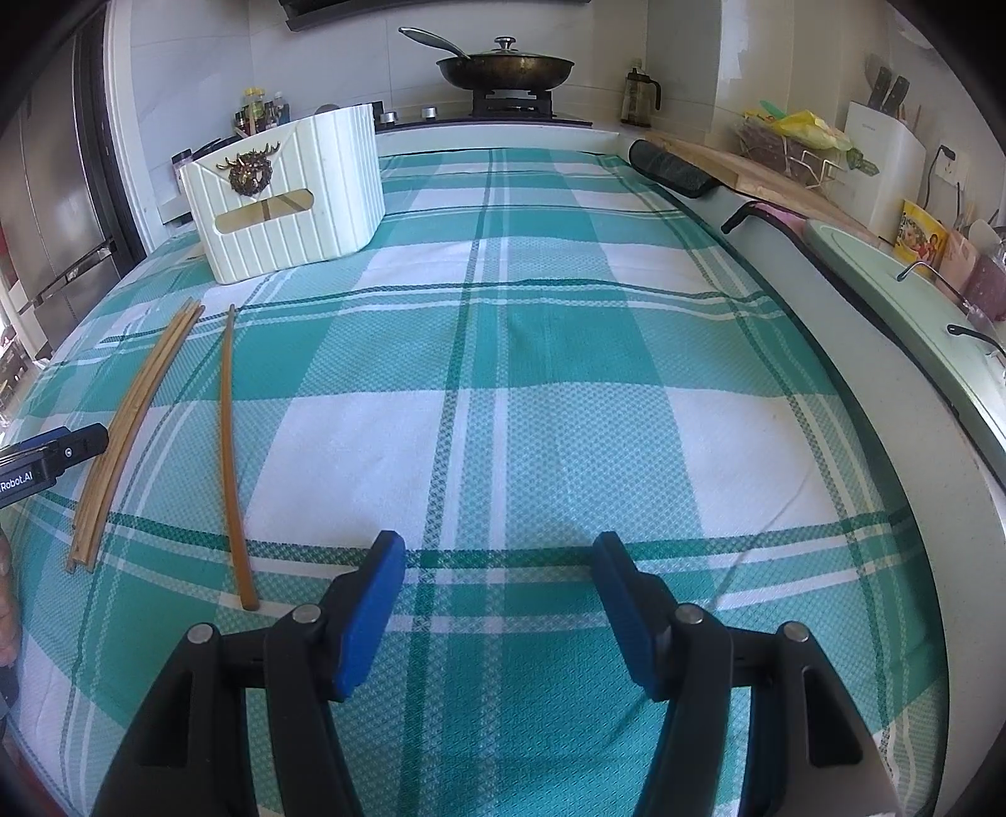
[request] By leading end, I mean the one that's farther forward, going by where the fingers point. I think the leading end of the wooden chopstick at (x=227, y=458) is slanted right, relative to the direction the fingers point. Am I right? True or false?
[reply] False
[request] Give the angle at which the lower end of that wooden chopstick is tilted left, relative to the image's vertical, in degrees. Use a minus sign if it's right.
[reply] -4
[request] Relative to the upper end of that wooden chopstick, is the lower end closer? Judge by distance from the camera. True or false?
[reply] True
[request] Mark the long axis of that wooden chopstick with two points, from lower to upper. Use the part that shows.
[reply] (x=251, y=610) and (x=231, y=304)
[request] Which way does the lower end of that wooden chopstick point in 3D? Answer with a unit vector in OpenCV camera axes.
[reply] x=0.51, y=0.63, z=-0.58
